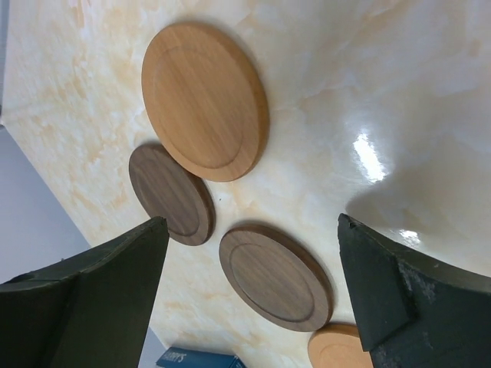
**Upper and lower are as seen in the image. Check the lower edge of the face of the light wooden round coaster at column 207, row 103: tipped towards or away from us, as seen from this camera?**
away from us

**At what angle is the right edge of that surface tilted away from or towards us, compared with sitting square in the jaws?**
towards us by 35 deg

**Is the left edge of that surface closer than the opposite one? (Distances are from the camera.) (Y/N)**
N

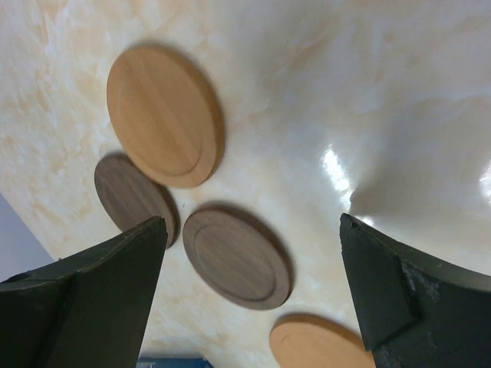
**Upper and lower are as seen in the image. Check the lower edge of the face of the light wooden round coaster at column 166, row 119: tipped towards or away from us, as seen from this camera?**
away from us

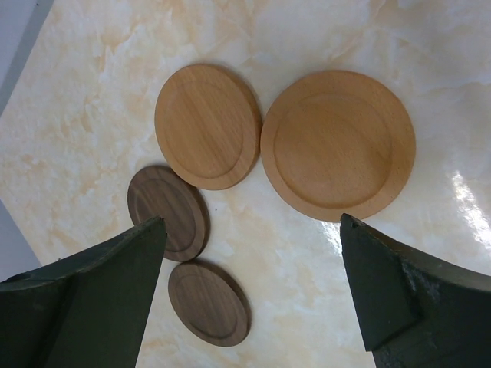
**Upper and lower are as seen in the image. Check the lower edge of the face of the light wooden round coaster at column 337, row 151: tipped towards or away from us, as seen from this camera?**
away from us

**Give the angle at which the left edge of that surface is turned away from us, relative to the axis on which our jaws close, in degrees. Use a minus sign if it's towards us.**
26

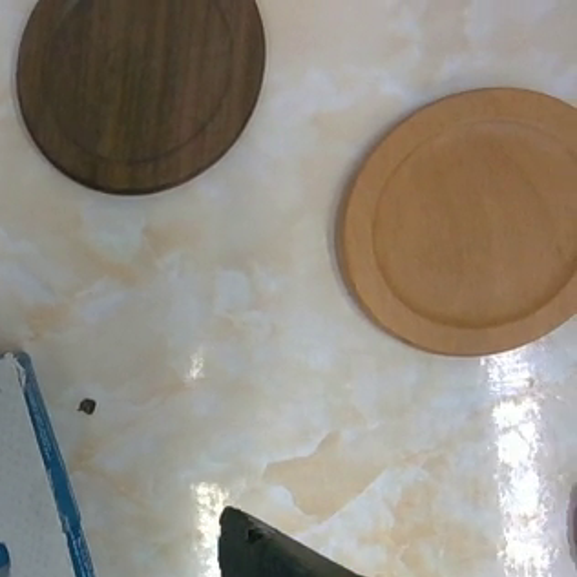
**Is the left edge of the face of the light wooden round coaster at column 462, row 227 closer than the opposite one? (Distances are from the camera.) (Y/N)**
Y

